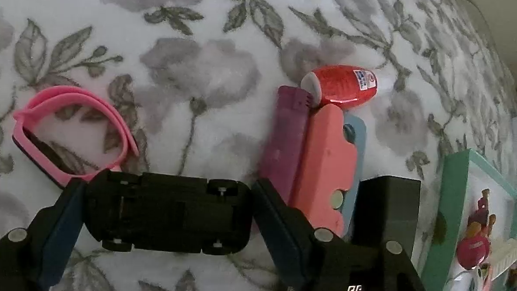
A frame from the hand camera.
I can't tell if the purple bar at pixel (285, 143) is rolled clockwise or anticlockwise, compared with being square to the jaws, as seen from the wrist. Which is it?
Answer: clockwise
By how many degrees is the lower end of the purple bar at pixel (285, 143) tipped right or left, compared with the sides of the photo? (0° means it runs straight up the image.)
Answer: left by 12 deg
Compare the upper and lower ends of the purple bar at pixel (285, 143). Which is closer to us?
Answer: lower
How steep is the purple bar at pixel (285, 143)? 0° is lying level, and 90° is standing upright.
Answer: 1 deg
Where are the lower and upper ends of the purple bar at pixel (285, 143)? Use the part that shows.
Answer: (271, 198) and (295, 87)
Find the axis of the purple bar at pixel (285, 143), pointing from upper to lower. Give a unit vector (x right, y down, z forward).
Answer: x=-0.23, y=0.95, z=-0.23
